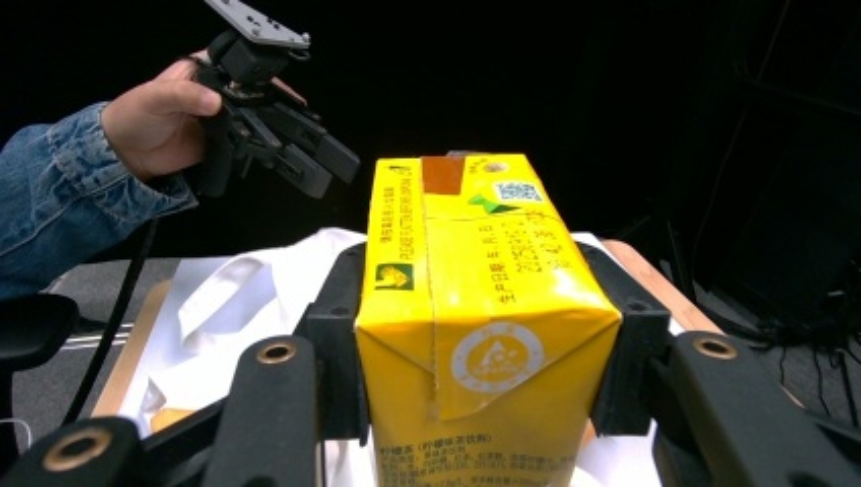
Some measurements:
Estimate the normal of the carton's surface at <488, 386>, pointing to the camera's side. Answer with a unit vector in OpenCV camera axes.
(0.11, 0.54, -0.83)

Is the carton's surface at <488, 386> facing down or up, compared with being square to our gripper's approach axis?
Down.

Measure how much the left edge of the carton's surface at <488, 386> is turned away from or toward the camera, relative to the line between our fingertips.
Toward the camera by 6 deg.

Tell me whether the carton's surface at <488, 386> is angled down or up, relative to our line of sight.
Down.

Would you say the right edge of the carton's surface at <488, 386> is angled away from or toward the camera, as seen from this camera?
Away from the camera.

